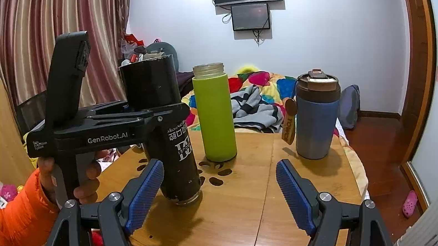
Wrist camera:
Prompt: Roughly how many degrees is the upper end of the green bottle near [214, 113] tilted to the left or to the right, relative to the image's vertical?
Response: 7° to the left

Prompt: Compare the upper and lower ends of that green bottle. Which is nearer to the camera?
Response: The upper end

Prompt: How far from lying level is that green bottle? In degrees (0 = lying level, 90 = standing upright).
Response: 87°

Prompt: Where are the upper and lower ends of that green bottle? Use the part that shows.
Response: [208, 63] and [220, 162]

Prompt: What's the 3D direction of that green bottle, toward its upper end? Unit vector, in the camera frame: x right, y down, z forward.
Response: (-0.11, -0.91, -0.40)

